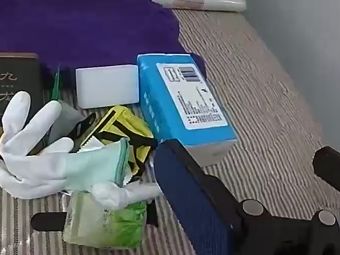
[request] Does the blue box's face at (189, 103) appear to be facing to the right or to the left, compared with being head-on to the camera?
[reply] To the right.
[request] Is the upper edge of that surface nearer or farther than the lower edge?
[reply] Farther.
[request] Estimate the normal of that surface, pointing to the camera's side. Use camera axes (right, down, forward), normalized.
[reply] (0.34, -0.62, -0.71)
